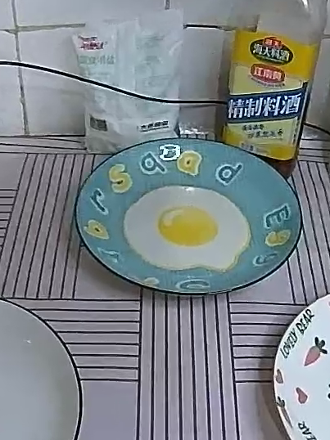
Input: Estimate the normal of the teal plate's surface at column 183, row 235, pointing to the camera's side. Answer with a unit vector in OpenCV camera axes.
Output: (0.03, -0.71, -0.71)
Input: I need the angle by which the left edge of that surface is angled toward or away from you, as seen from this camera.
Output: Toward me by 4 degrees.
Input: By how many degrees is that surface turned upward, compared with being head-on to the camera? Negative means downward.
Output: 44
